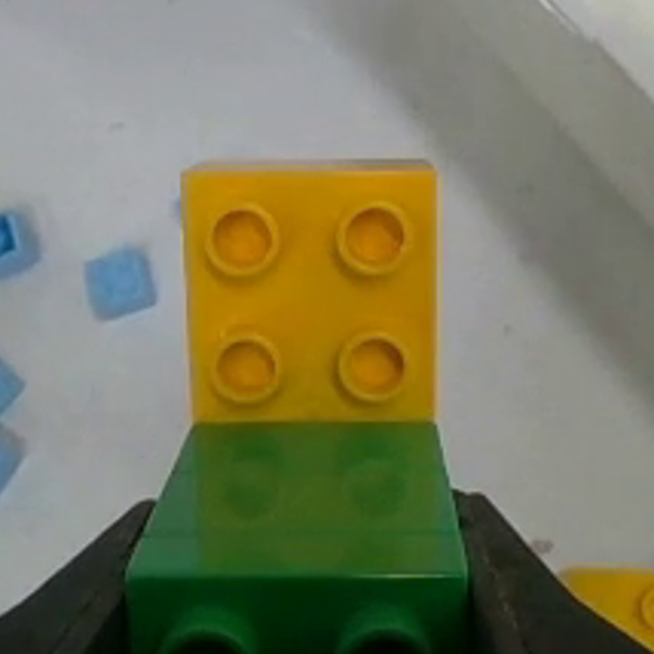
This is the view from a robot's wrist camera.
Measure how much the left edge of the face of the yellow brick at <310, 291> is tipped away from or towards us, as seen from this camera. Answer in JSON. {"direction": "away", "degrees": 2}
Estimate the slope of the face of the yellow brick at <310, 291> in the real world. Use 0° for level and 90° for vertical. 26°.
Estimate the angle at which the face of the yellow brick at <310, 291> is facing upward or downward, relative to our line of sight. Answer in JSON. {"direction": "down", "degrees": 3}
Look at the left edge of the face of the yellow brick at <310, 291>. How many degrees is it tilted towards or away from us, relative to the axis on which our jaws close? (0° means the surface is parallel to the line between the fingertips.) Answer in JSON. {"direction": "towards", "degrees": 1}
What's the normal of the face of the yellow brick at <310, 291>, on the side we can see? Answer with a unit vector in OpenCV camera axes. (-0.02, 0.08, -1.00)
